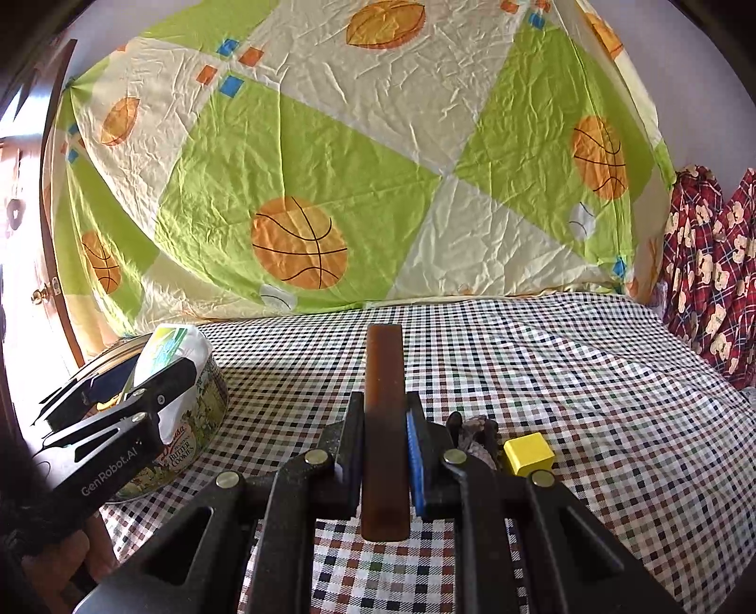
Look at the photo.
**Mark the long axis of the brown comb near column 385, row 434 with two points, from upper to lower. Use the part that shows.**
column 384, row 324 and column 385, row 542

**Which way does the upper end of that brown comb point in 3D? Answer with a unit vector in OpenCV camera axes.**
x=0.01, y=-0.71, z=0.70

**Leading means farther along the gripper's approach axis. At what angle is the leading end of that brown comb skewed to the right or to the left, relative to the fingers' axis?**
0°

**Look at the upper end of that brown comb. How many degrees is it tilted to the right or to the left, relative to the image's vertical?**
0°

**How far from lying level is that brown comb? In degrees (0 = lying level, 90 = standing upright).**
24°

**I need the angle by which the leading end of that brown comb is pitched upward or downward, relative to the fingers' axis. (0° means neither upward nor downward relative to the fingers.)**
34° upward

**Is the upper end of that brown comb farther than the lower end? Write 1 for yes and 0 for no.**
1

